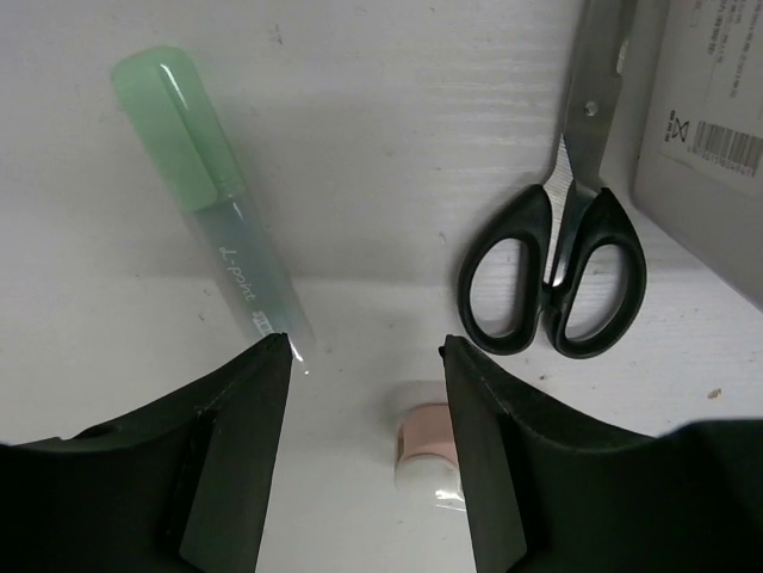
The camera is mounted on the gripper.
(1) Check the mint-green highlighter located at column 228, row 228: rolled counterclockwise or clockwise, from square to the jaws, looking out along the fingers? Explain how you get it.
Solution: Ends: upper column 141, row 52; lower column 302, row 375
Axis, lower to upper (right, down, forward): [-0.30, -0.83, -0.47]
Fingers: [0.00, -0.77, 0.64]
Result: Counterclockwise.
